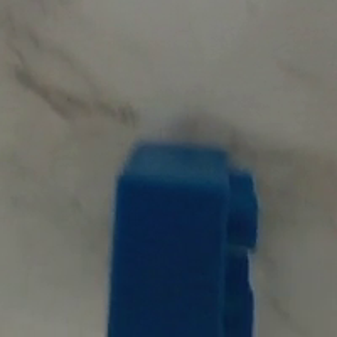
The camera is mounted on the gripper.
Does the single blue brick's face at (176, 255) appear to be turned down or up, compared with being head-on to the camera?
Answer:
down
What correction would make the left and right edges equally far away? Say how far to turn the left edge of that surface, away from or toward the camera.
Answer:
turn it toward the camera by 6°
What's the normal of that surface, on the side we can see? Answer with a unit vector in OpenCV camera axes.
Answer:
x=-0.11, y=0.23, z=-0.97
